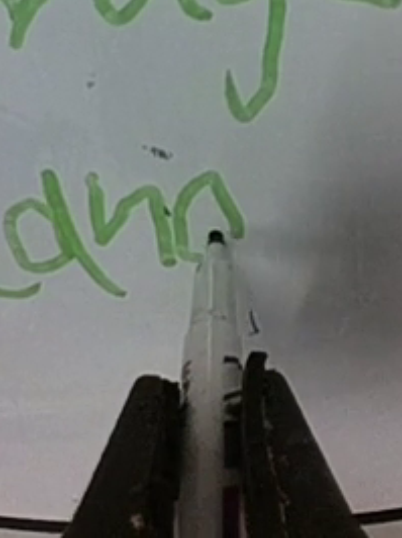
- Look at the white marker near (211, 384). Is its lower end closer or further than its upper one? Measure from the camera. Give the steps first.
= Ends: lower (208, 537); upper (214, 231)
Axis, upper to lower (right, down, forward): x=-0.03, y=0.43, z=-0.90
Result: closer
